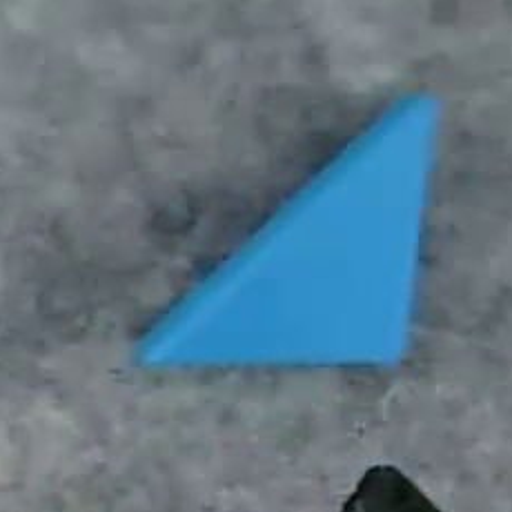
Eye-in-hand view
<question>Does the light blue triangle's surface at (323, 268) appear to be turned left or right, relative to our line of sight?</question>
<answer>Right</answer>
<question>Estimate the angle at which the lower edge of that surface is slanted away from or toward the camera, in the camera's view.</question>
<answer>Away from the camera by 17 degrees</answer>
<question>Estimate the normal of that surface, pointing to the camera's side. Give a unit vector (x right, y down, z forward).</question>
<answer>(0.27, 0.27, -0.93)</answer>
